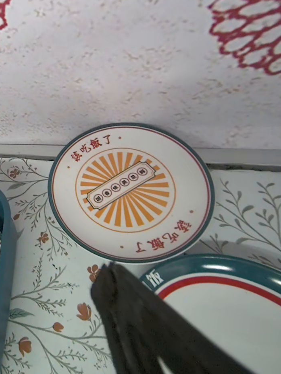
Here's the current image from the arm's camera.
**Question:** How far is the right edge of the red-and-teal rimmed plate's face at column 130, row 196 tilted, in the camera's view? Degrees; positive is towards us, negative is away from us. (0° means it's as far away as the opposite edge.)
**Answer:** 4

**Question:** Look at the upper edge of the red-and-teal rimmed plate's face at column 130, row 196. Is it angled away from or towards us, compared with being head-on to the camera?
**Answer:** Away from us.

